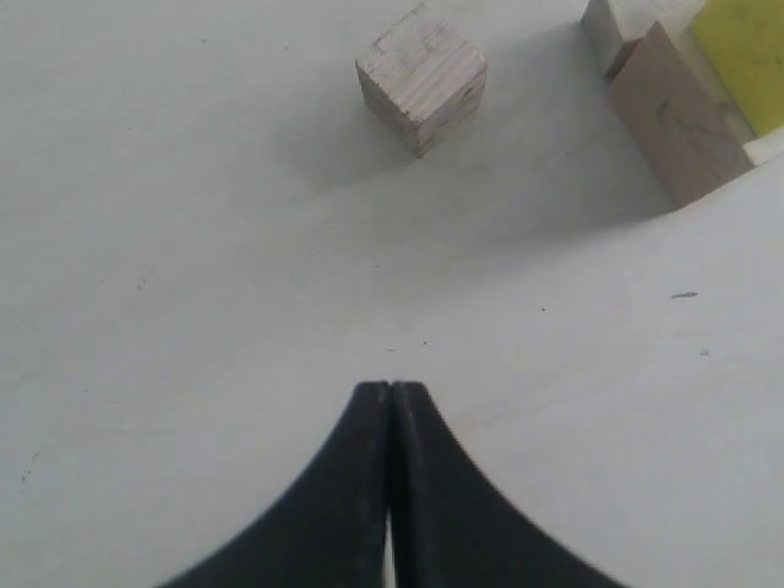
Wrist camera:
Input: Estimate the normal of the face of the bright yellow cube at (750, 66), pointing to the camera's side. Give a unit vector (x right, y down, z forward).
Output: [-0.88, 0.47, 0.00]
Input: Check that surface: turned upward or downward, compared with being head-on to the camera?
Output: Down.
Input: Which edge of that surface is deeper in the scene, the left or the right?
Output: Left.
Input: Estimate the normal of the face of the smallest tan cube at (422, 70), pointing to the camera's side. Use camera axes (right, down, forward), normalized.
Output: [-0.05, -0.10, -0.99]
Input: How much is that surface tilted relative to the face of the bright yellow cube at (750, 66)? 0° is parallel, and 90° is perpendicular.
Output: 90°.
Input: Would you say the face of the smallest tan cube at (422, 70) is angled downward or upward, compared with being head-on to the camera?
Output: Up.
